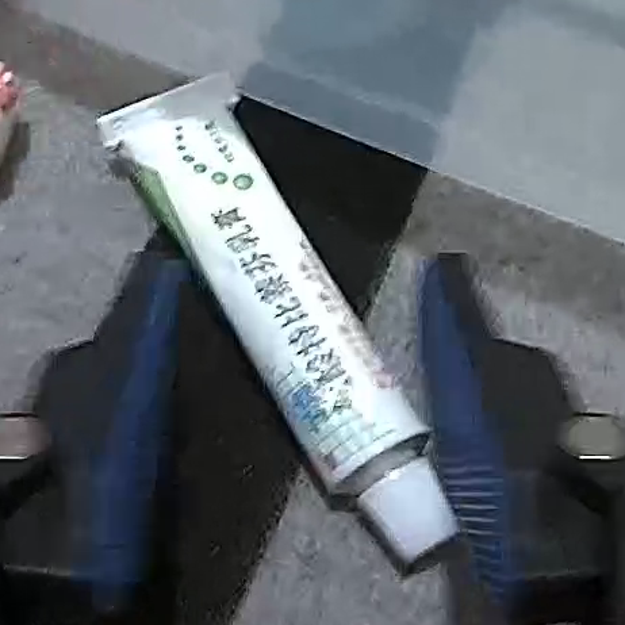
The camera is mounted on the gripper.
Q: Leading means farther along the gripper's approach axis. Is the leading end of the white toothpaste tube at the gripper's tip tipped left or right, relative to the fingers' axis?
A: Left
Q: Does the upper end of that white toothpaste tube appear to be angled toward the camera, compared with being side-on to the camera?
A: No
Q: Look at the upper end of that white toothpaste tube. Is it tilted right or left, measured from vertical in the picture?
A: Left
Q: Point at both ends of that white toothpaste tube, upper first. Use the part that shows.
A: (153, 87) and (437, 555)
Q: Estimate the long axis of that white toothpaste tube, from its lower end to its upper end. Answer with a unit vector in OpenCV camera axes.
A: x=-0.50, y=-0.83, z=0.25
